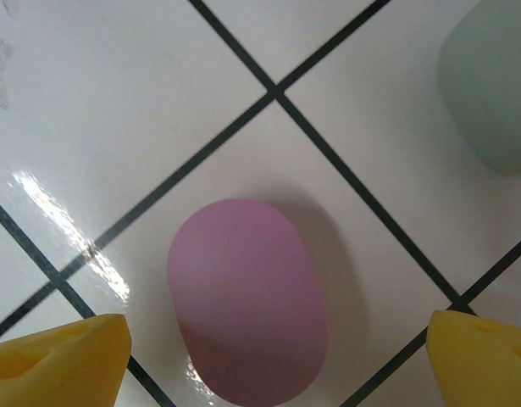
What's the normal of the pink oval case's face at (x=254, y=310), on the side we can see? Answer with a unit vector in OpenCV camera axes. (-0.03, -0.02, -1.00)
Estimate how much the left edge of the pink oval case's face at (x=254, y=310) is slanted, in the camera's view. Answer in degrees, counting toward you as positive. -3
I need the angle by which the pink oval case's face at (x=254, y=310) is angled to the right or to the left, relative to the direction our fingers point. to the right by 1 degree
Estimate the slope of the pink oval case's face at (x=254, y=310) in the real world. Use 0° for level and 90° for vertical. 2 degrees
